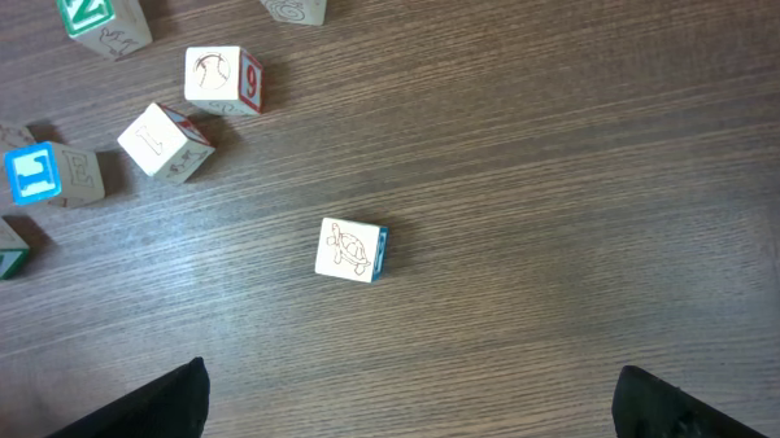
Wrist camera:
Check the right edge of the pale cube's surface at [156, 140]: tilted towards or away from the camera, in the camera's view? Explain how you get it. Normal (right, down, forward): [-0.09, 0.01, -1.00]
Result: Towards the camera
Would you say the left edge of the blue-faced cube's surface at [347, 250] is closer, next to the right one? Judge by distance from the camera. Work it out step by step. Normal (right, down, forward): [-0.14, 0.00, -0.99]
Result: No
